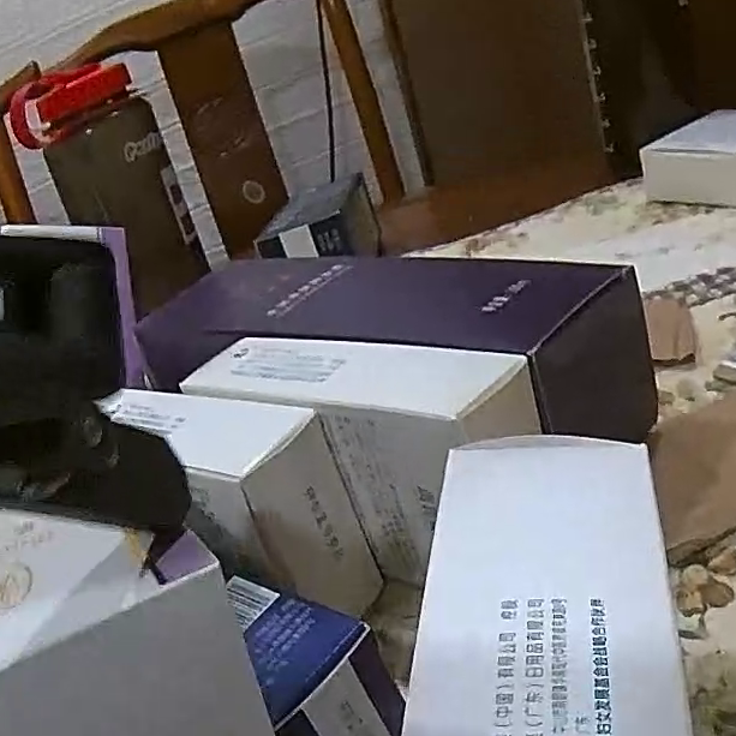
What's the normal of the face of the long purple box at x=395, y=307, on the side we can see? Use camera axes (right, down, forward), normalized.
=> (-0.30, -0.85, -0.42)
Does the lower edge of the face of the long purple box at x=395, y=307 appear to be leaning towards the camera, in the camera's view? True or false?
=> True.
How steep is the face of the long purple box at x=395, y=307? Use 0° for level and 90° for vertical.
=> 1 degree.
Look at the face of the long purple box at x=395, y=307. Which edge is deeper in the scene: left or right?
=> Left.
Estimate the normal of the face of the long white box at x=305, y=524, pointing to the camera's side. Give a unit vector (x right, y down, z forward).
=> (0.58, 0.08, -0.81)
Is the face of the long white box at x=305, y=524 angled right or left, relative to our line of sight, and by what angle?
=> 33 degrees right.
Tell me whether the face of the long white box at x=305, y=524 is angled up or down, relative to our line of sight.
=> Down.
